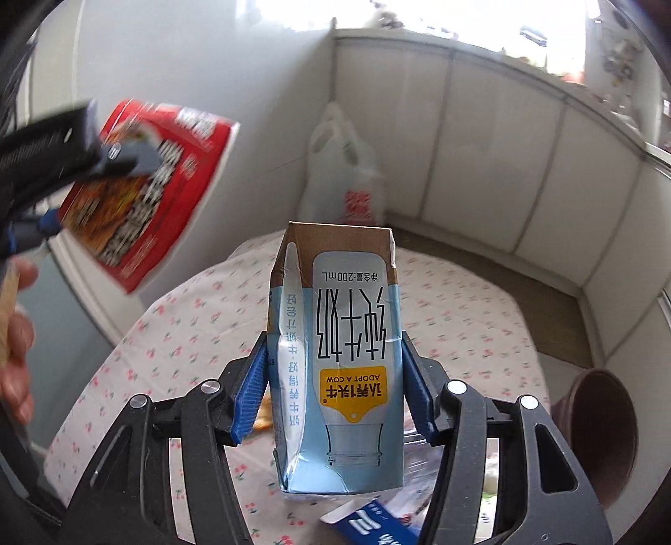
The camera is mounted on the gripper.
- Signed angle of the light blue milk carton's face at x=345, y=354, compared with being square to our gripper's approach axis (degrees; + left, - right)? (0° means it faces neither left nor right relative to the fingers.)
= -3
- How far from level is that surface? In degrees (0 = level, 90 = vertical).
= 31 degrees
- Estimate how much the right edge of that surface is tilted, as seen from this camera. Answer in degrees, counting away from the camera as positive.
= 5
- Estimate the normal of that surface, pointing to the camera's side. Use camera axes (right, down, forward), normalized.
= (0.05, -0.30, -0.95)
